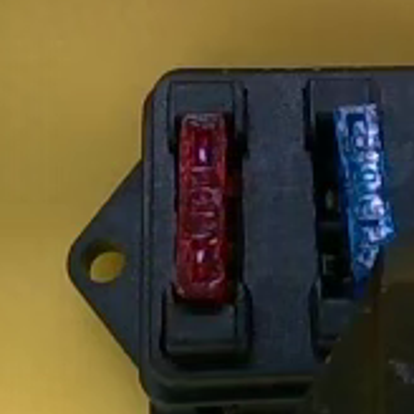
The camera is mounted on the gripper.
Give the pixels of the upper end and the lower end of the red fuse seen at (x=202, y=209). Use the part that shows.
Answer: (x=203, y=114) and (x=201, y=304)
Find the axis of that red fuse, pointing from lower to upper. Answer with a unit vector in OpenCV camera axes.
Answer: x=0.00, y=-0.95, z=0.31
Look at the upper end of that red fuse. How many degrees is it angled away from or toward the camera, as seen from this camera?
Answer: Away by 18°.
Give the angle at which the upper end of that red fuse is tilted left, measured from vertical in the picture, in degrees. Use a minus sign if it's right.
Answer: 0
